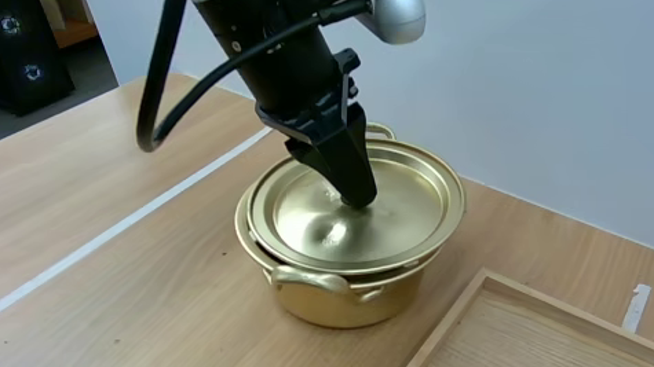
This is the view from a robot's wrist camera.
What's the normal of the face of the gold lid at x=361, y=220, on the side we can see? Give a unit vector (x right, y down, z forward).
[-0.06, -0.82, -0.57]
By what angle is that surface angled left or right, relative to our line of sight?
2° left
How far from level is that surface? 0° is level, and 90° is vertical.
1°
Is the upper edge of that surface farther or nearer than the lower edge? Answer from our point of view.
farther
